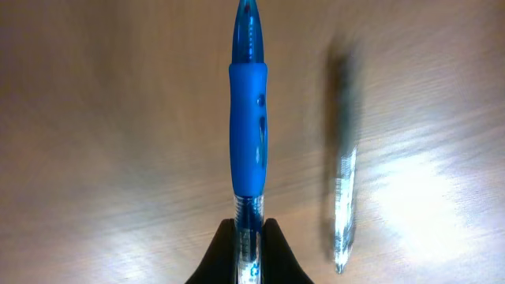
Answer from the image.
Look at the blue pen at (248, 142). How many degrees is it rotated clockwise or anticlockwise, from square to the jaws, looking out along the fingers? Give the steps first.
Ends: upper (248, 0); lower (249, 283)
Axis, lower to upper (right, down, forward): x=0.00, y=-0.97, z=-0.25
Fingers: x=0.01, y=-0.44, z=0.90
Result: 0°
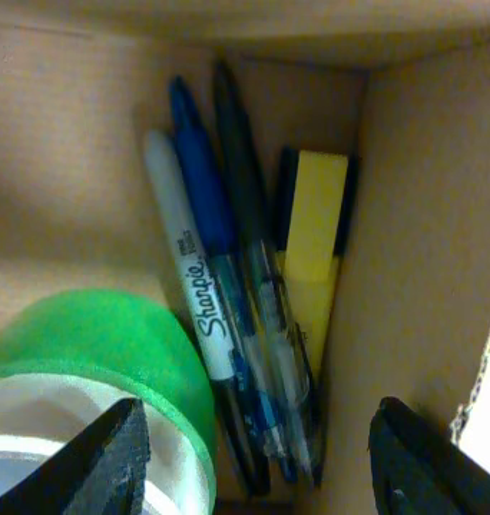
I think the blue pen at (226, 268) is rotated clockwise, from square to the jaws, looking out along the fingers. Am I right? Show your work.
Ends: upper (173, 78); lower (281, 458)
Axis, lower to upper (right, down, forward): x=-0.27, y=-0.96, z=-0.11
Fingers: x=0.05, y=-0.44, z=0.90
Result: no
